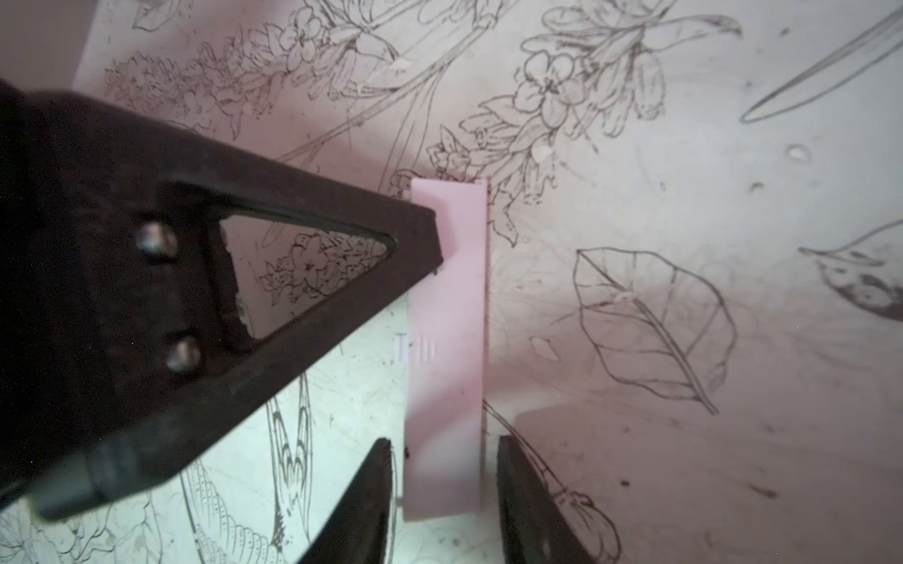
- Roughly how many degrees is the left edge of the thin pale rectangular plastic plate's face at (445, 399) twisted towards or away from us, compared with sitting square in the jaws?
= 1 degree away
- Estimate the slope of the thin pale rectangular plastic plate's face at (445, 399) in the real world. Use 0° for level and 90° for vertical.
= 18 degrees
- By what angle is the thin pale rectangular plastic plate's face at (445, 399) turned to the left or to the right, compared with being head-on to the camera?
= 1 degree left
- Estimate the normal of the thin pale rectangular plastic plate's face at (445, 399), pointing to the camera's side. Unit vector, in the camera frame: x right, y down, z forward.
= x=0.00, y=0.01, z=-1.00
